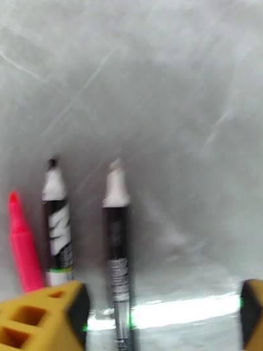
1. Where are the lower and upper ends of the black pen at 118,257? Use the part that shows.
126,350 and 115,160
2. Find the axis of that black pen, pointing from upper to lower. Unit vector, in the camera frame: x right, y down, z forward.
(0.01, 1.00, -0.04)
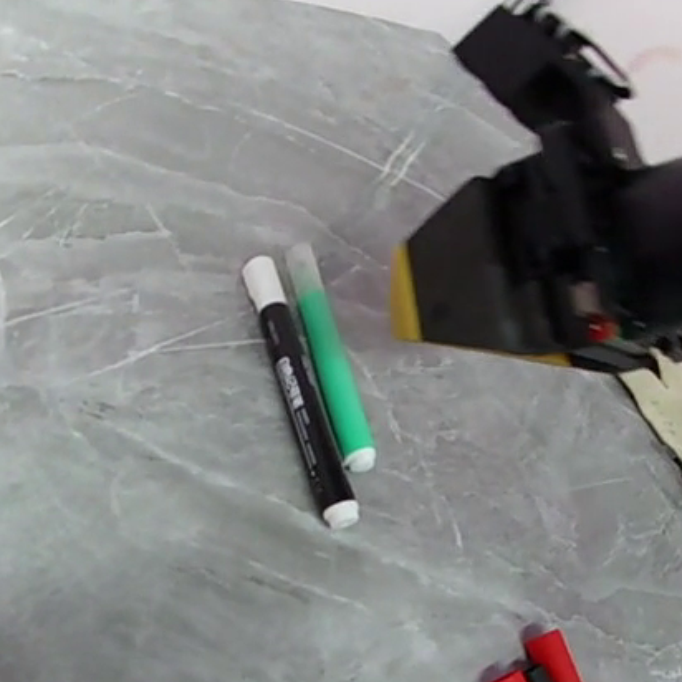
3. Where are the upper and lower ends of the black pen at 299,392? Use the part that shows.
256,257 and 344,528
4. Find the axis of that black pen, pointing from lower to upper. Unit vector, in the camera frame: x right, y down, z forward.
(-0.30, -0.81, 0.51)
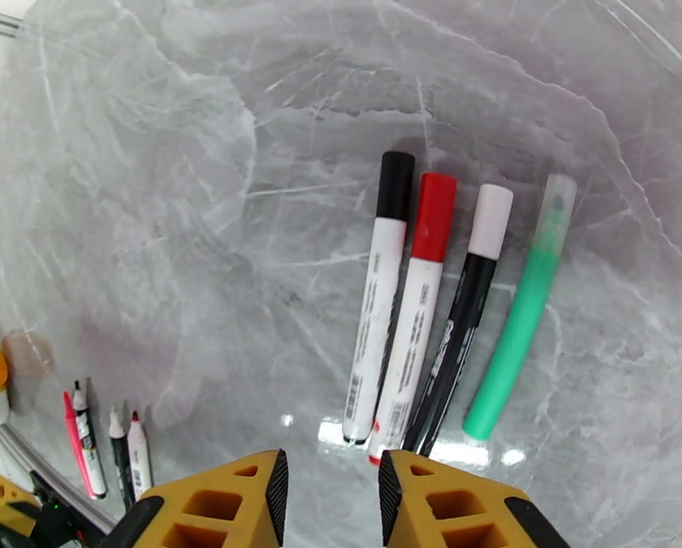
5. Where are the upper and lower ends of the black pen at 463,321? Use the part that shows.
498,186 and 414,452
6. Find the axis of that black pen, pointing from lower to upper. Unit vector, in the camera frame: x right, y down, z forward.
(0.25, -0.96, -0.13)
